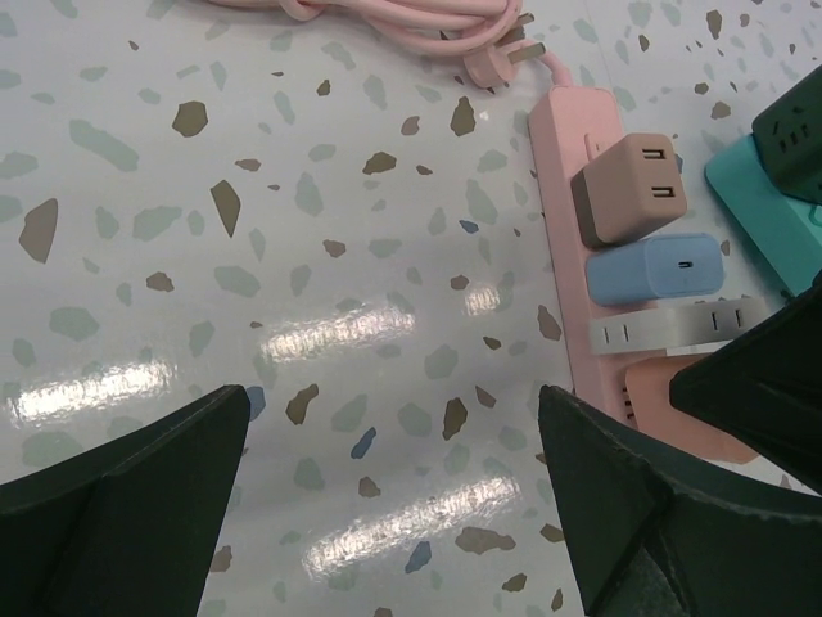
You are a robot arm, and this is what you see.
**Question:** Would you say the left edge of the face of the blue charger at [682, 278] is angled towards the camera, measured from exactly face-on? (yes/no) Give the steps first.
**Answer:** Normal (right, down, forward): (0.25, -0.15, -0.96)
Result: Yes.

